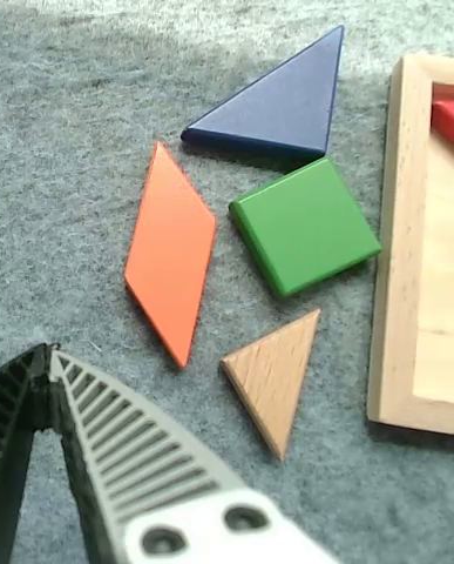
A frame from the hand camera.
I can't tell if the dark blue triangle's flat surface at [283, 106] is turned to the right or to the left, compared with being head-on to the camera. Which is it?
to the right
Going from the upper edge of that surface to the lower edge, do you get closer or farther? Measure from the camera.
closer
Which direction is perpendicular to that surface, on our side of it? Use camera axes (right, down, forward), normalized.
x=0.20, y=-0.15, z=-0.97
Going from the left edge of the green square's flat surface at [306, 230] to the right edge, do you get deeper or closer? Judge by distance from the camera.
deeper
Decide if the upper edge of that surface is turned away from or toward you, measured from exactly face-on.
away from me
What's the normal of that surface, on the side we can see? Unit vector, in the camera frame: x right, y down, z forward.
x=0.20, y=-0.15, z=-0.97
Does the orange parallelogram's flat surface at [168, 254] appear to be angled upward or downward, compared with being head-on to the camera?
upward
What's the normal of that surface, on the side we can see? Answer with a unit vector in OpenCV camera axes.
x=0.18, y=-0.15, z=-0.97
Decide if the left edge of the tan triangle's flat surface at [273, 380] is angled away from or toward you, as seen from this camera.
toward me
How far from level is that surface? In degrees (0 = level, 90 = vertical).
1°
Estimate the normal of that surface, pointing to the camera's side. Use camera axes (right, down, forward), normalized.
x=0.21, y=-0.15, z=-0.97
